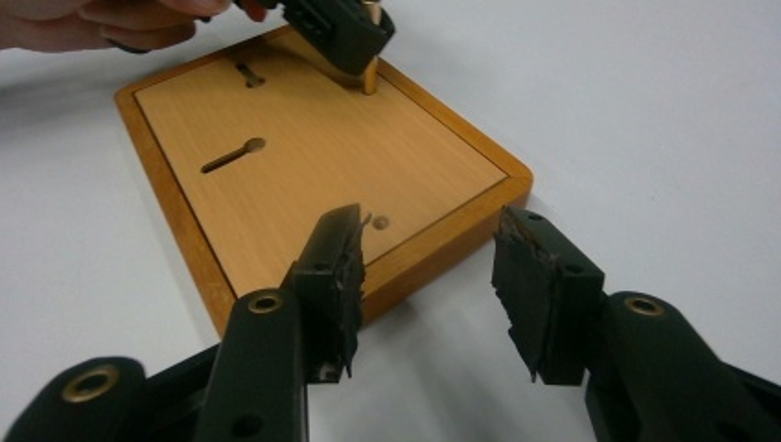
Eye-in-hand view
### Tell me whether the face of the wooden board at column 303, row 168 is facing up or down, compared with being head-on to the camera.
up

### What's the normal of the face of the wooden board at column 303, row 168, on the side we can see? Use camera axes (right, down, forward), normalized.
[-0.06, -0.60, -0.80]

